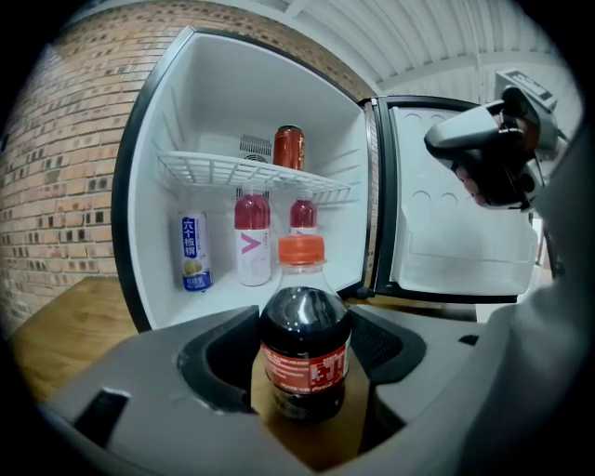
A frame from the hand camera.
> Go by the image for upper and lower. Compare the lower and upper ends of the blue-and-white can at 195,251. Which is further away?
the lower end
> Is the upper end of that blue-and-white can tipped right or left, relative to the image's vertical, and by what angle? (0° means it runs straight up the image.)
left by 3°
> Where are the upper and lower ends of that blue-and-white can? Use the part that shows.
195,212 and 199,290
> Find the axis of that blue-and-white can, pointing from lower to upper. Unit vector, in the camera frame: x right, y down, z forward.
[0.07, -0.99, -0.11]
